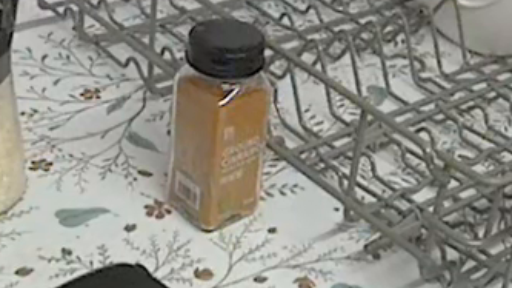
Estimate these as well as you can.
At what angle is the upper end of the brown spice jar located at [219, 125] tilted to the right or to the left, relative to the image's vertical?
3 deg to the right.
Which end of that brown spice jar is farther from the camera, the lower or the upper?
The lower end.
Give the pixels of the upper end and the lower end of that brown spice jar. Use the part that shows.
[224, 19] and [214, 231]
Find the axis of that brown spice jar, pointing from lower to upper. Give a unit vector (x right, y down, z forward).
(0.06, -0.89, -0.45)
